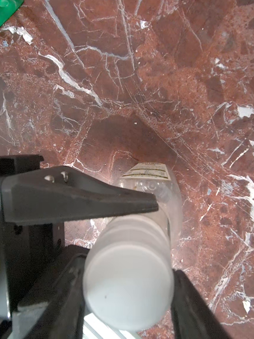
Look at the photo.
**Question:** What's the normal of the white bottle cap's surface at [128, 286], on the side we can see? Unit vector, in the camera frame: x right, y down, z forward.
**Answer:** x=-0.03, y=0.10, z=-0.99

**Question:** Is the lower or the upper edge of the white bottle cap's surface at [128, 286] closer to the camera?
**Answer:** the upper edge

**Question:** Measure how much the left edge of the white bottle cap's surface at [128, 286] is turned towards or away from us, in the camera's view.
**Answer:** 1° away from us

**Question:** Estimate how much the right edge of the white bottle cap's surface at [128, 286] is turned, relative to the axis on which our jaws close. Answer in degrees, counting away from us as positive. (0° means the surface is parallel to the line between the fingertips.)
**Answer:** -1

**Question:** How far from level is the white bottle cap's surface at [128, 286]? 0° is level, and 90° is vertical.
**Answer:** 10°

